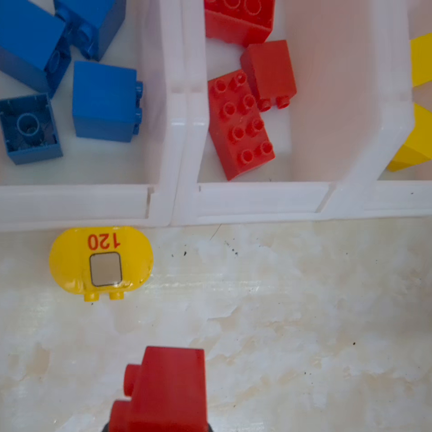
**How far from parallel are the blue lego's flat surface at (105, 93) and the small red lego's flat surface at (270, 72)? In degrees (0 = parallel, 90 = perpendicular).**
1°.

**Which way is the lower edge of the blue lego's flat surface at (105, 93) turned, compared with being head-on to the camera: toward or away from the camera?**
Toward.

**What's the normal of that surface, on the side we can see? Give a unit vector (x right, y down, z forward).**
x=0.35, y=-0.16, z=-0.92

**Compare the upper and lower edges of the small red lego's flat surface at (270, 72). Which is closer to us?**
Lower.

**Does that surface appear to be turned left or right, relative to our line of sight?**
Right.

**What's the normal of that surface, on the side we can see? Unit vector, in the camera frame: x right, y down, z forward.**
x=0.35, y=-0.16, z=-0.92

